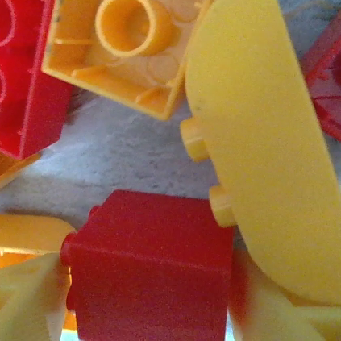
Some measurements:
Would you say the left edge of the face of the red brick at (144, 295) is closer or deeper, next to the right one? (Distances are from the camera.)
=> deeper
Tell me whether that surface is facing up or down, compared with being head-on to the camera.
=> down
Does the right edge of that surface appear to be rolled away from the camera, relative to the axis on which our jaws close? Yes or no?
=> no
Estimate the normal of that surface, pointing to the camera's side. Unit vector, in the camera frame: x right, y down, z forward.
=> x=-0.13, y=0.43, z=-0.89
